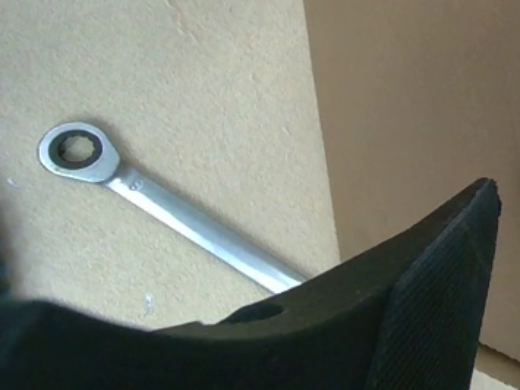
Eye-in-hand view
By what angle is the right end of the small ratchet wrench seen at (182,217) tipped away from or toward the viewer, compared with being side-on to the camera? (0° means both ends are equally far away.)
9 degrees away from the viewer
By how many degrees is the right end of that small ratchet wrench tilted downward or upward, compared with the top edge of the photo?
33 degrees downward
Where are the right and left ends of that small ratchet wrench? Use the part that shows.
(296,291) and (49,131)
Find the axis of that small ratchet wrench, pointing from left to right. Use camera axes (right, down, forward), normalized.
[0.76, 0.62, 0.21]
